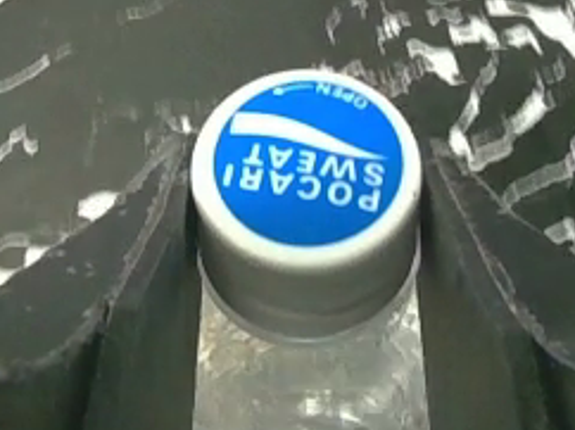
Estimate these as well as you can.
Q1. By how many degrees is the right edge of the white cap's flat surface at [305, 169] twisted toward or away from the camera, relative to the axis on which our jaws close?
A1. 2° toward

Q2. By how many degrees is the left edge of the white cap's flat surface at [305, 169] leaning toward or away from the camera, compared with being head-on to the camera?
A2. 4° away

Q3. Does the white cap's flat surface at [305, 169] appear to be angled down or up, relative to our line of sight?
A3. up

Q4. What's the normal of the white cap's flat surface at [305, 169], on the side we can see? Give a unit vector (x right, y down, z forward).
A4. (-0.08, -0.38, -0.92)

